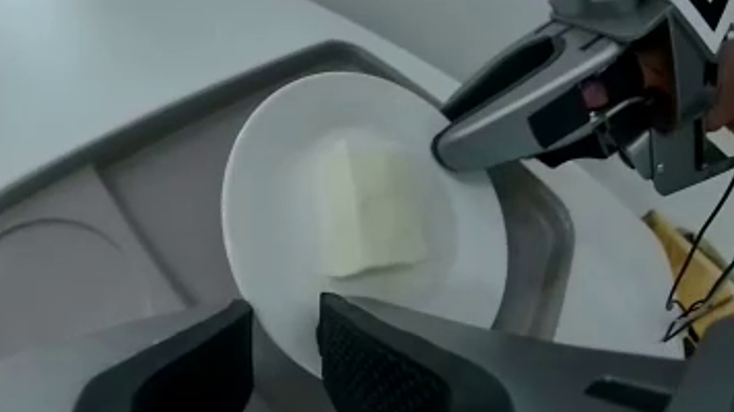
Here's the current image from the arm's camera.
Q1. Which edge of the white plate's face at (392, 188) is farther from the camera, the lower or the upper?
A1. upper

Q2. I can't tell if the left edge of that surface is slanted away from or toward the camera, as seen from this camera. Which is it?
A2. toward

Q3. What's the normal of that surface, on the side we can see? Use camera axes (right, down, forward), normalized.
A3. [0.54, -0.29, -0.79]

